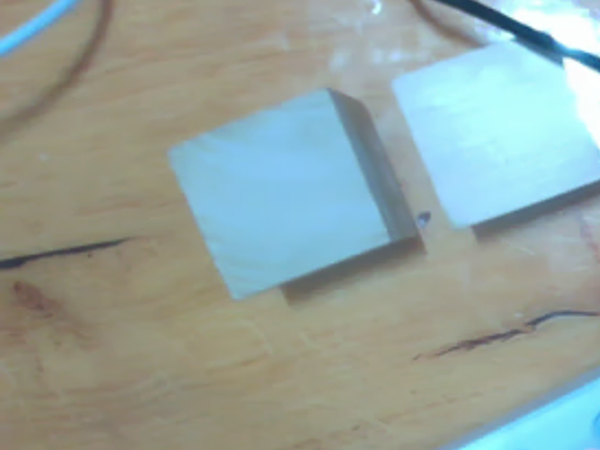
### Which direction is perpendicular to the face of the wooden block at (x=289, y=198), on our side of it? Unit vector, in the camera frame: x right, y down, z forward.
[-0.26, 0.01, -0.97]

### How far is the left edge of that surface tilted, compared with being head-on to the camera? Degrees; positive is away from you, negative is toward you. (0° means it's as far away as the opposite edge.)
16

